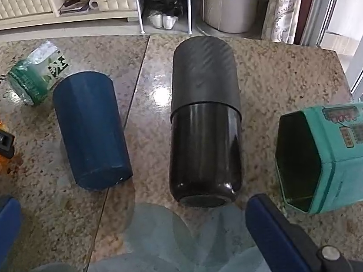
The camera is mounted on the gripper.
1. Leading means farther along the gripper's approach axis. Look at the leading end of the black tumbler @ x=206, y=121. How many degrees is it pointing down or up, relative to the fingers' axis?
Up by 49 degrees
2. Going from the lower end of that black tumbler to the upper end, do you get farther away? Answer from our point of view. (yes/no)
Yes
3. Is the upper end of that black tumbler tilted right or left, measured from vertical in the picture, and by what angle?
Left by 1 degree
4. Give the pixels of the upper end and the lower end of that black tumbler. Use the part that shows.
x=202, y=36 and x=204, y=207
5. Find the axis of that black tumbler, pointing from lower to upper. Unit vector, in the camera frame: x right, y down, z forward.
x=0.03, y=-0.92, z=0.39
